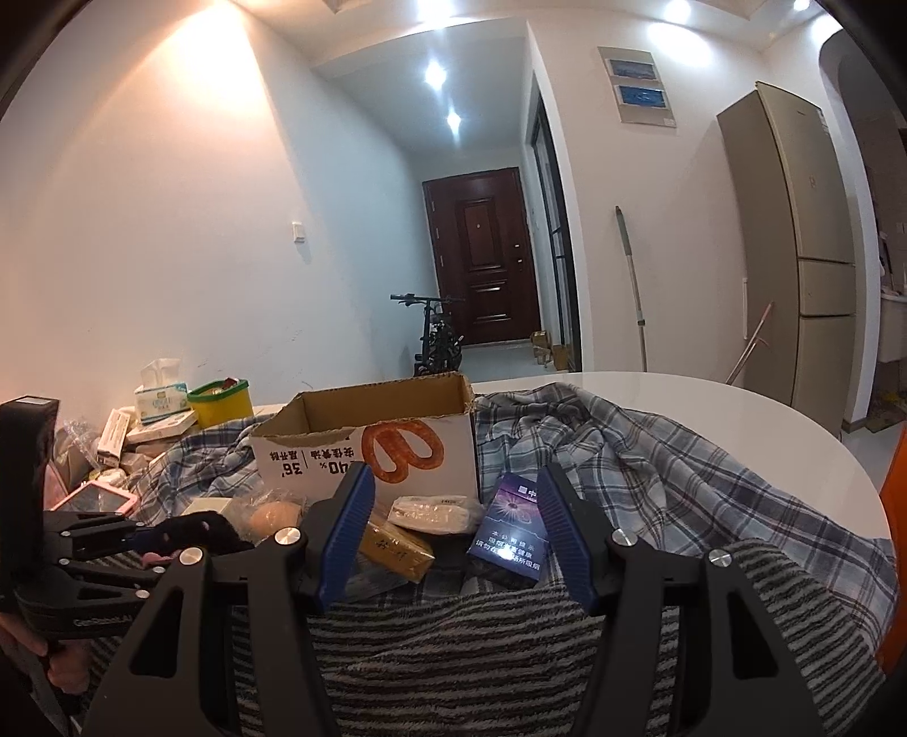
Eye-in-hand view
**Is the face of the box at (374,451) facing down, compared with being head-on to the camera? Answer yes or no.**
Yes.

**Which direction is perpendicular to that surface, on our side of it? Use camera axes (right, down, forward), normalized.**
x=-0.03, y=0.21, z=-0.98

